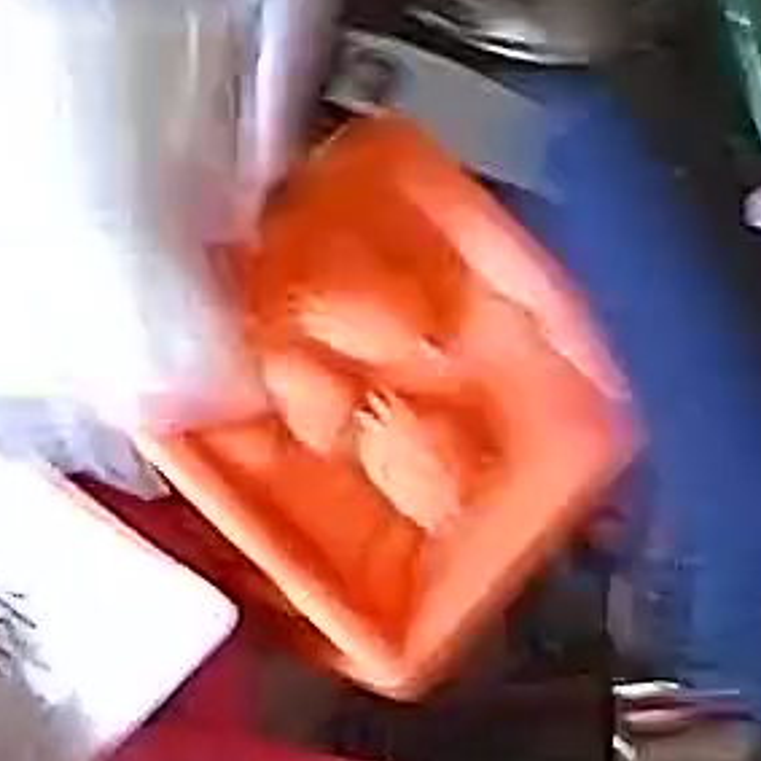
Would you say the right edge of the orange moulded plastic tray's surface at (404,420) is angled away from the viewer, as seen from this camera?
yes
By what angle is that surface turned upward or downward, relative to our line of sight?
1° upward
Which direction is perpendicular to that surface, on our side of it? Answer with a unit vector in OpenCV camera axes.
(0.32, -0.04, -0.95)
